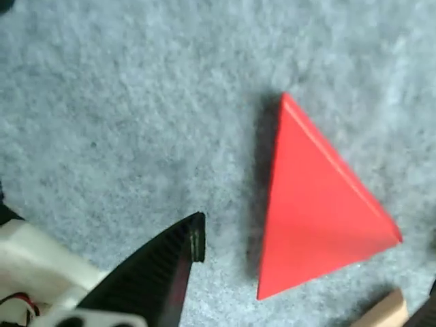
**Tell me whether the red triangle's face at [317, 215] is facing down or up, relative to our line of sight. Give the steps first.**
Normal (right, down, forward): [-0.20, 0.53, -0.83]
Result: Down.

